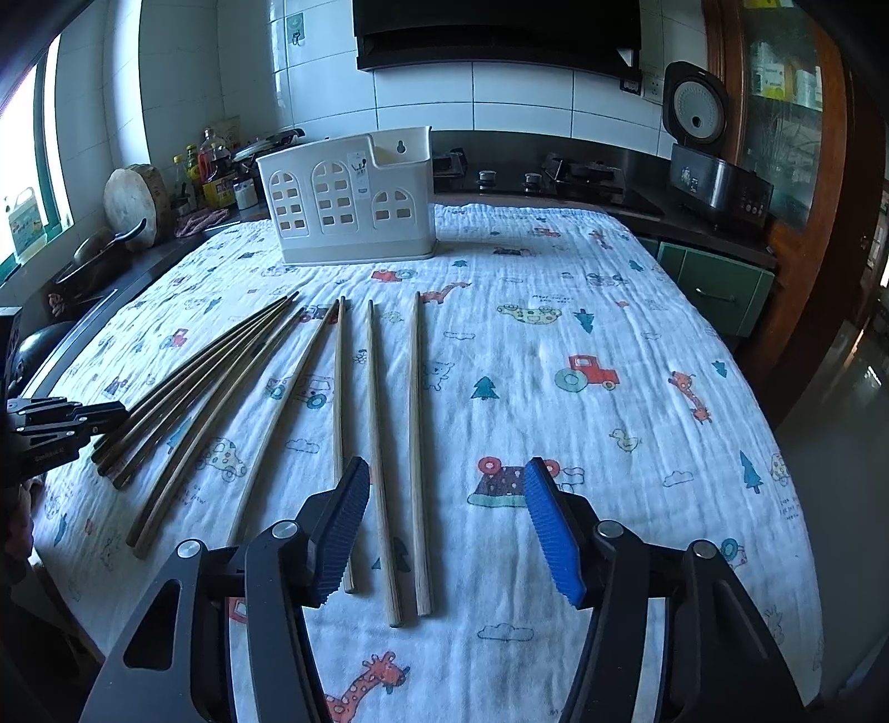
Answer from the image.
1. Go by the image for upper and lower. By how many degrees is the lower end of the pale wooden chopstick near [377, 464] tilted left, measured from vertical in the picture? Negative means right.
-4
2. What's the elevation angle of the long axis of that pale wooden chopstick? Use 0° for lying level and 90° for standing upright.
1 degree
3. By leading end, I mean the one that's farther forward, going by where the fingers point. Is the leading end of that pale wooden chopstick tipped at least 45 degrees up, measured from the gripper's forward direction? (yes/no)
no
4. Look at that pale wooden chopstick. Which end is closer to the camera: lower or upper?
lower
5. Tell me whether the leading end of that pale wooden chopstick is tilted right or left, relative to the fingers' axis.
left
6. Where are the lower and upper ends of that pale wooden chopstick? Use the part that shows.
[396, 627] and [370, 299]
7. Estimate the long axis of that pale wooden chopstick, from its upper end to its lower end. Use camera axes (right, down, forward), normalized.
x=0.18, y=0.65, z=-0.74
